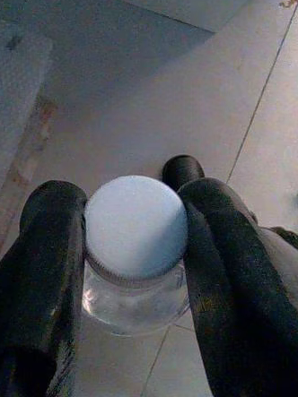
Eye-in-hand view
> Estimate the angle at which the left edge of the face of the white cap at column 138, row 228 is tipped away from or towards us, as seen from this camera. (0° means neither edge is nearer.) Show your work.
Normal (right, down, forward): [0.03, -0.38, -0.92]
Result: 0 deg
